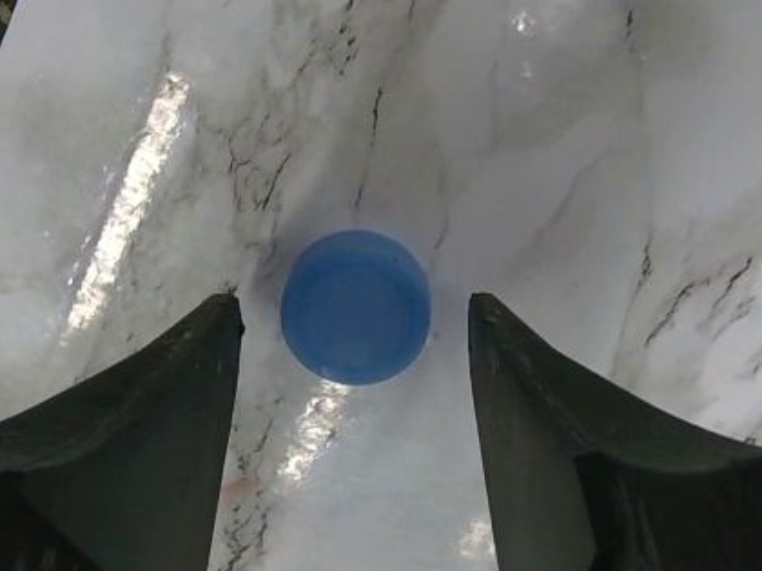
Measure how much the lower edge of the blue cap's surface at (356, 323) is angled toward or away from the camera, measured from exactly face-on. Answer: 23° away
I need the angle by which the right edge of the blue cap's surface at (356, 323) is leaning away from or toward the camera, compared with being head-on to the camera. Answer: 3° toward
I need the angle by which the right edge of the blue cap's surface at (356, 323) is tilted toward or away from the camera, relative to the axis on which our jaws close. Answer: 1° toward
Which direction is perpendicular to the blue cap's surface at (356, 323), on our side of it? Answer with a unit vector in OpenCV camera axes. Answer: x=-0.02, y=0.34, z=-0.94
